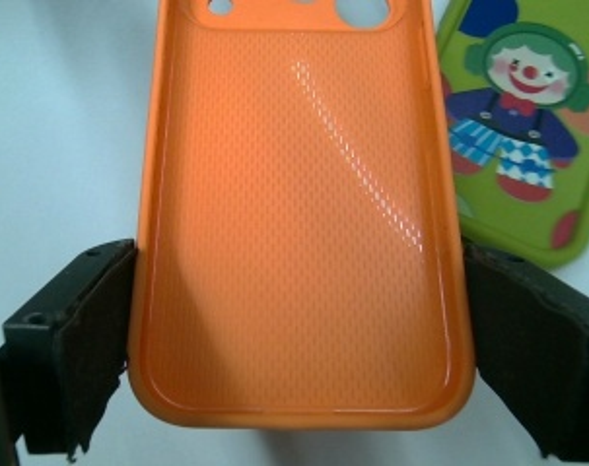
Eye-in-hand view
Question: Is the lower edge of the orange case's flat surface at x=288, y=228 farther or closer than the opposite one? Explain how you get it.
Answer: Normal (right, down, forward): (0.09, -0.31, -0.95)
Result: Closer.

